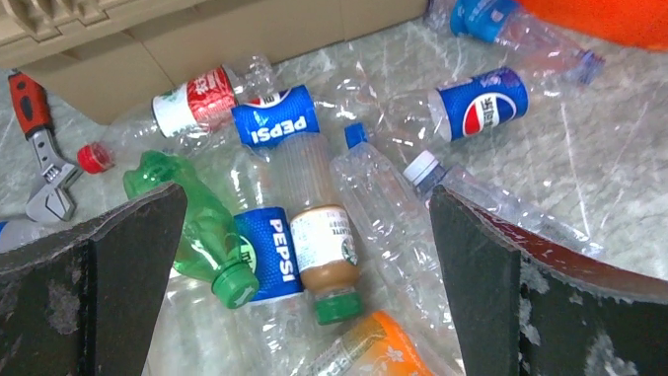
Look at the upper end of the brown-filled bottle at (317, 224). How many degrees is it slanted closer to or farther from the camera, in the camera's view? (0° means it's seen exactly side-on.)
15° farther from the camera
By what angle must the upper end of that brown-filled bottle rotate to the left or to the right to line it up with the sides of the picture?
Turn it 14° to the right
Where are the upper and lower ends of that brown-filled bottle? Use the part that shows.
(295, 134) and (341, 321)
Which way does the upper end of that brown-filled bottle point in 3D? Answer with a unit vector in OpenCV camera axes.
(-0.25, -0.92, 0.31)
